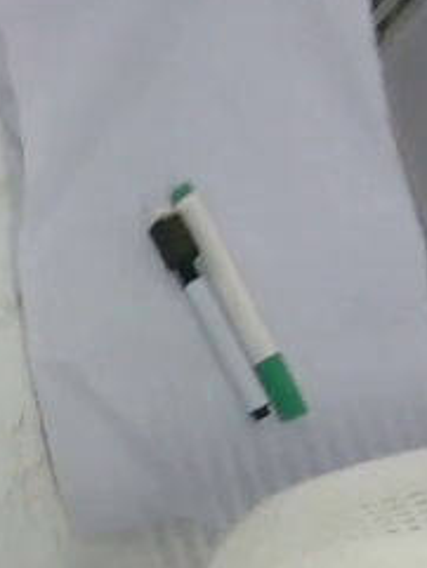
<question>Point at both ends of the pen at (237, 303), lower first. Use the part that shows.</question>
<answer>(295, 419) and (179, 185)</answer>
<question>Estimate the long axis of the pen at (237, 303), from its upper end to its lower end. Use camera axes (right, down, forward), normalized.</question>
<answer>[0.45, 0.87, -0.23]</answer>
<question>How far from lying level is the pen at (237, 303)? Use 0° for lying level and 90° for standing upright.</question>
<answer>1°</answer>
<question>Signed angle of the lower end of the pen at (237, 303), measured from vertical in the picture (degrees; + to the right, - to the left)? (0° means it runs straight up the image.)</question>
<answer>26</answer>
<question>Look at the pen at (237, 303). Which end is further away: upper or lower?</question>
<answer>the upper end</answer>
